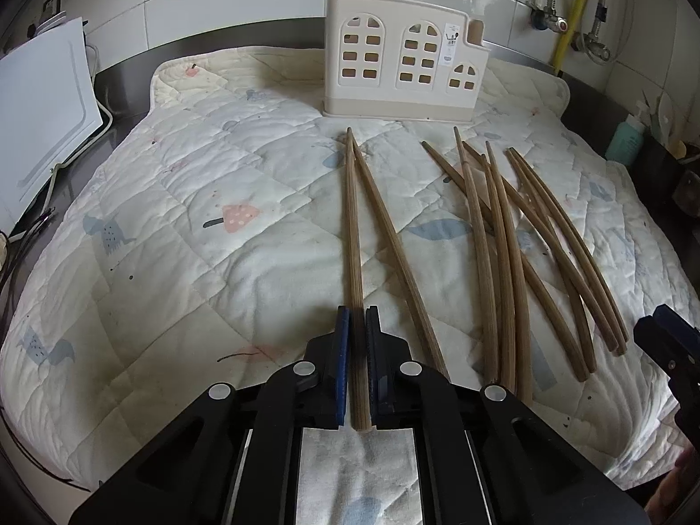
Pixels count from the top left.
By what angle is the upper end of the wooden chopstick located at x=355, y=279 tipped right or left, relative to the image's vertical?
Left by 3°
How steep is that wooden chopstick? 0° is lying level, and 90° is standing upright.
0°
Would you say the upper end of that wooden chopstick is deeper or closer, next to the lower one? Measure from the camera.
Deeper
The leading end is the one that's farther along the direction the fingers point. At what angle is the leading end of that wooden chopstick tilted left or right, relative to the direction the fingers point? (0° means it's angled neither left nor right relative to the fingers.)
Left by 3°
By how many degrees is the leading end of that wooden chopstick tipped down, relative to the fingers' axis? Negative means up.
-33
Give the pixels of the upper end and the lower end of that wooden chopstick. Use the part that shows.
x=348, y=127 and x=362, y=430
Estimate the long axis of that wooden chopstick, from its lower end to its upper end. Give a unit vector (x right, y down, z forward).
[-0.02, -0.79, 0.61]
